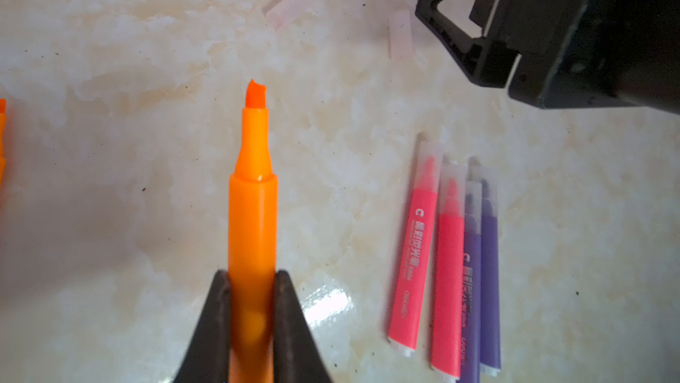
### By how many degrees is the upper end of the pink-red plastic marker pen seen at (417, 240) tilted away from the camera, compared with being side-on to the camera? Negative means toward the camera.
7

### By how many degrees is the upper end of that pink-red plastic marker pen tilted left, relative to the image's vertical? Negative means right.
-8

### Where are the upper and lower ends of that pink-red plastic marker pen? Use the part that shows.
(430, 142) and (402, 354)

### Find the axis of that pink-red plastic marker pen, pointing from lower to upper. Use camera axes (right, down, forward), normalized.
x=0.25, y=-0.95, z=0.19

